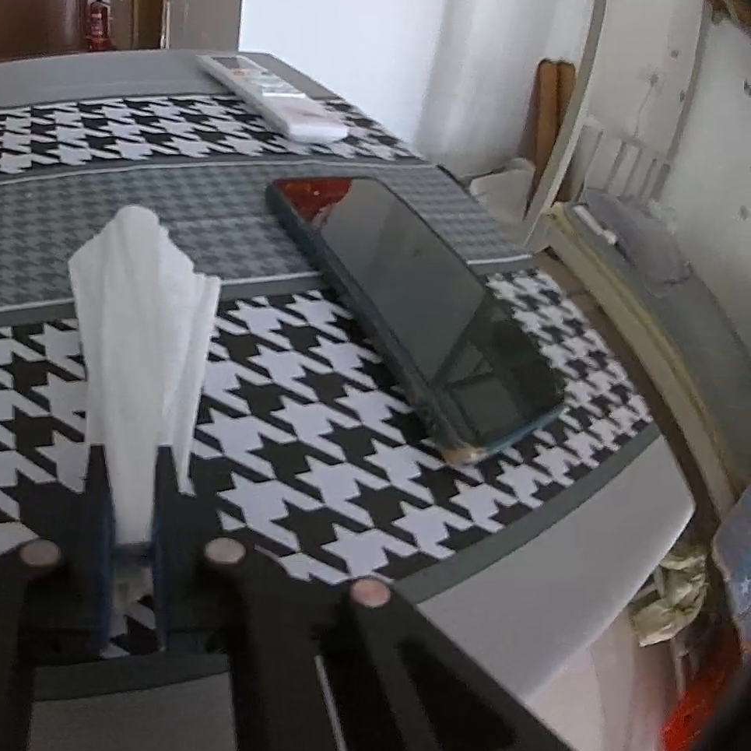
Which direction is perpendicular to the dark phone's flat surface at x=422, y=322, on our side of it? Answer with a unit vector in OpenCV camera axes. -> (0.36, -0.62, -0.70)
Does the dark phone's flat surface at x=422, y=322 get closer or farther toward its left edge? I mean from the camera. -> Closer
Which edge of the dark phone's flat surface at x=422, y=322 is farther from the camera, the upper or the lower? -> Upper
